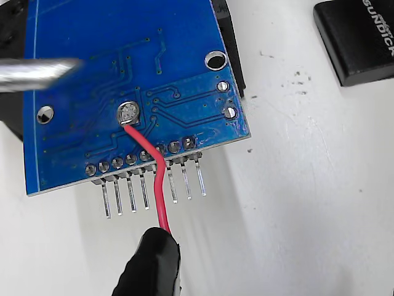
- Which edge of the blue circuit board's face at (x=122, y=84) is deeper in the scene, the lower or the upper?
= upper
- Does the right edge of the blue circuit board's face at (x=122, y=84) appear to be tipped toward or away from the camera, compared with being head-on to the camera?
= toward
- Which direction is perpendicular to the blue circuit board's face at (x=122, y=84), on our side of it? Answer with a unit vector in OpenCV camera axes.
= (-0.19, -0.35, -0.92)
